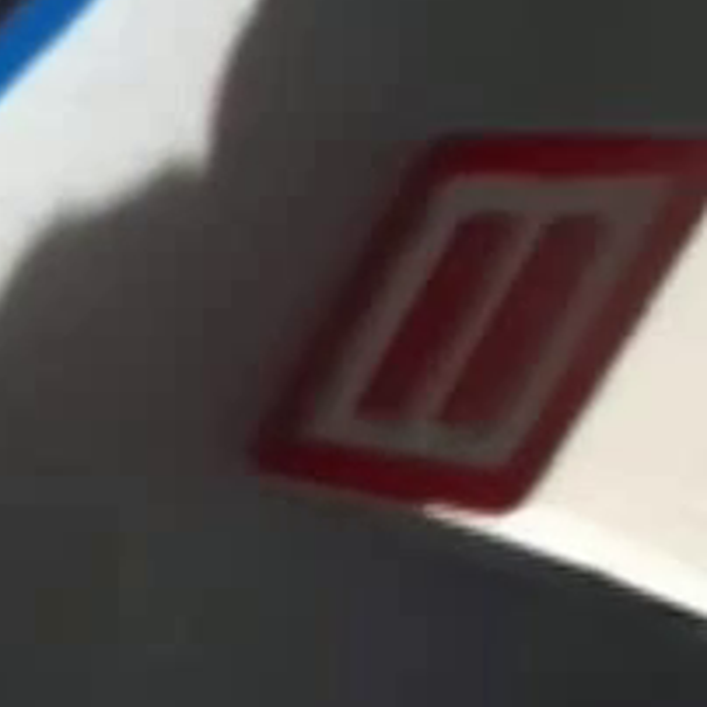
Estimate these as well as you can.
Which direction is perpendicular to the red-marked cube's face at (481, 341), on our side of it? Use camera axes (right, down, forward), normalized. [-0.70, -0.41, -0.58]
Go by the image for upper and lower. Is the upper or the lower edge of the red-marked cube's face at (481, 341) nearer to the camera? the lower edge
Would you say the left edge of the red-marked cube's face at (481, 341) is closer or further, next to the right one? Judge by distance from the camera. further
